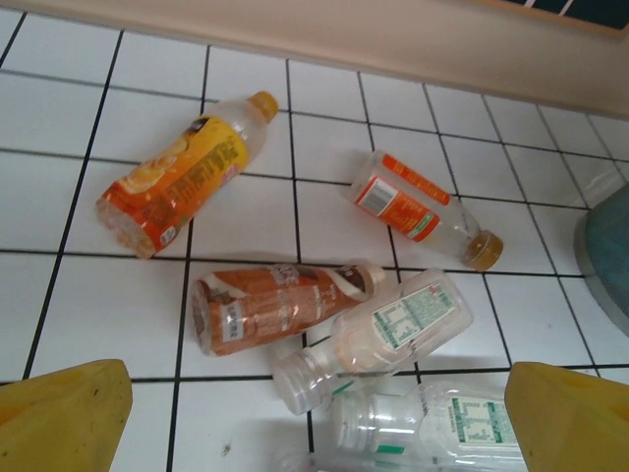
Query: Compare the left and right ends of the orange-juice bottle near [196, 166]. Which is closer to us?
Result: left
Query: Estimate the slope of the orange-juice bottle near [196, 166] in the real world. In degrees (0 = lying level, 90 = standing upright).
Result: 1°
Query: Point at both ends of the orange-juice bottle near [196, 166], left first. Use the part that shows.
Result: [115, 238] and [273, 97]
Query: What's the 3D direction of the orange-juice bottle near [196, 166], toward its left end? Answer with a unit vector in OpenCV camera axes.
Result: x=-0.47, y=0.67, z=-0.57
